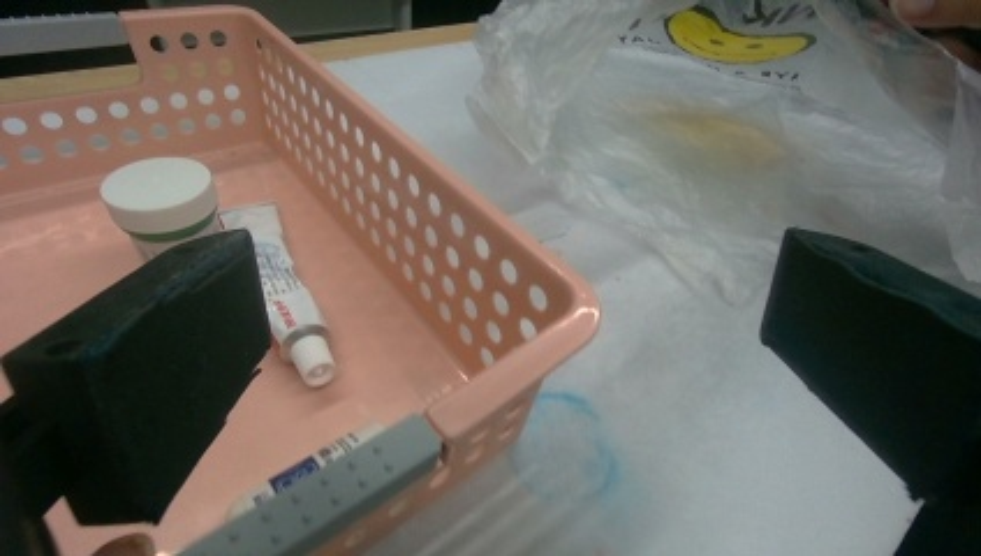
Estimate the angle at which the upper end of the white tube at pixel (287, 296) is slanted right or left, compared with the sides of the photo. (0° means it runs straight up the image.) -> 19° left
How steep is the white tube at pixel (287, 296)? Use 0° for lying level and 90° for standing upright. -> 3°
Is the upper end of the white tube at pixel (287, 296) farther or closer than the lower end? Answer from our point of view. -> Farther
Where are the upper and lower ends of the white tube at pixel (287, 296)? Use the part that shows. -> (255, 202) and (318, 387)
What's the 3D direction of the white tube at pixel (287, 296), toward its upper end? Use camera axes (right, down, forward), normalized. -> x=-0.48, y=-0.62, z=0.63
